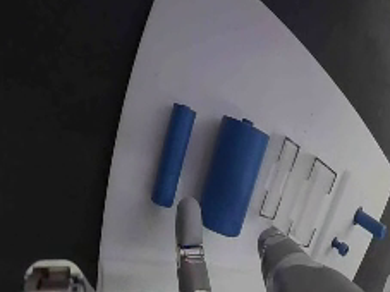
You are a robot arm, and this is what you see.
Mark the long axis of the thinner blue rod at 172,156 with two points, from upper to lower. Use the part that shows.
185,106 and 160,206
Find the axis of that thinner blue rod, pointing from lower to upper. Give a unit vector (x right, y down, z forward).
x=0.32, y=-0.95, z=-0.03
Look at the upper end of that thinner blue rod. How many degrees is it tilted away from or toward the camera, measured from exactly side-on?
5 degrees toward the camera.
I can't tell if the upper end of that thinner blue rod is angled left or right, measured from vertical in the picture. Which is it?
Right.
